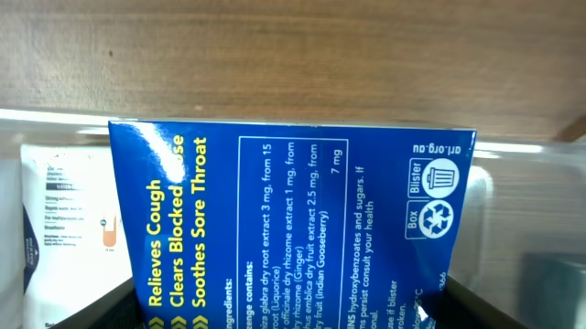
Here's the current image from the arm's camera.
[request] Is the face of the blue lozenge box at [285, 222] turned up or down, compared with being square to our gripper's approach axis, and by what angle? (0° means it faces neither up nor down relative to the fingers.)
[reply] 19° up.
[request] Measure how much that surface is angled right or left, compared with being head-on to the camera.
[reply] 1° right.
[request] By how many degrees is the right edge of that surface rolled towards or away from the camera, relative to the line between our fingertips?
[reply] 3° away from the camera.
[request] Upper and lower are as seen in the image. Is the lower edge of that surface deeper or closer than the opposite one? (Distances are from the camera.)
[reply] Deeper.
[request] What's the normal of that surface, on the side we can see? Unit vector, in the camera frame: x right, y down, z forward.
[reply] [0.05, 0.12, -0.99]
